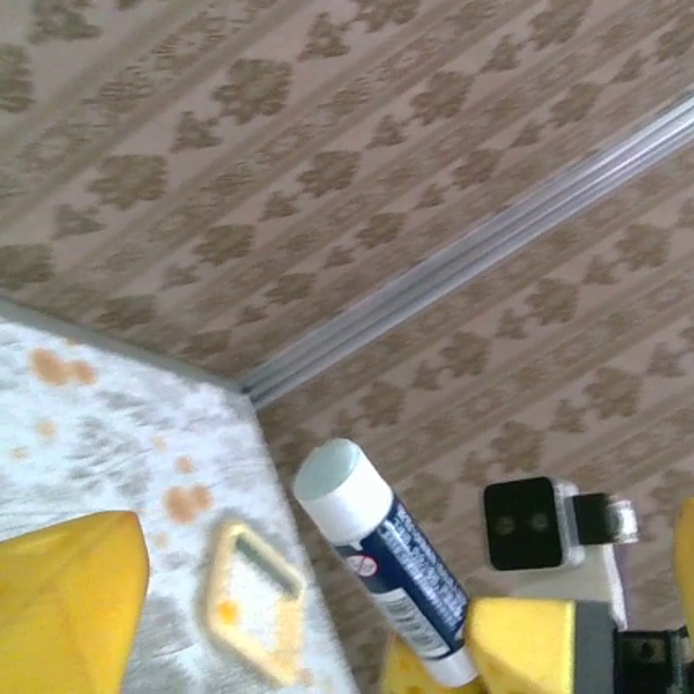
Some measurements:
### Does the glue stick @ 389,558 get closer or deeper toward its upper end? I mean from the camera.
Closer

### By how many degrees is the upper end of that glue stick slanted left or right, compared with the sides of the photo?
Left by 34 deg

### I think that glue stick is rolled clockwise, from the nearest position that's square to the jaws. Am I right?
No

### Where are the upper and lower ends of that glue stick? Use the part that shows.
315,449 and 472,680

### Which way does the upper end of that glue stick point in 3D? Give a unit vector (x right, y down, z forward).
x=-0.50, y=-0.81, z=-0.32

